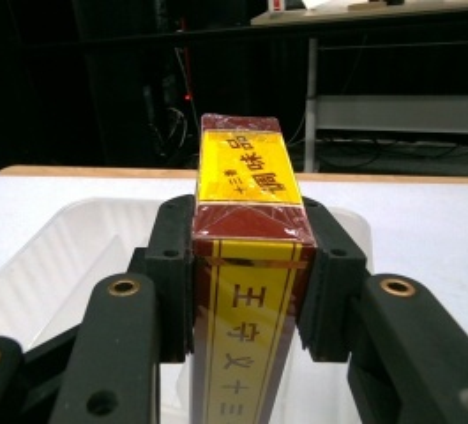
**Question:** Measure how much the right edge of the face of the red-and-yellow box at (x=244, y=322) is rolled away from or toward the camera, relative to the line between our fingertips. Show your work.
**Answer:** Normal (right, down, forward): [0.05, 0.52, -0.85]
Line between the fingertips: [1.00, 0.01, 0.08]
Result: Toward by 1°

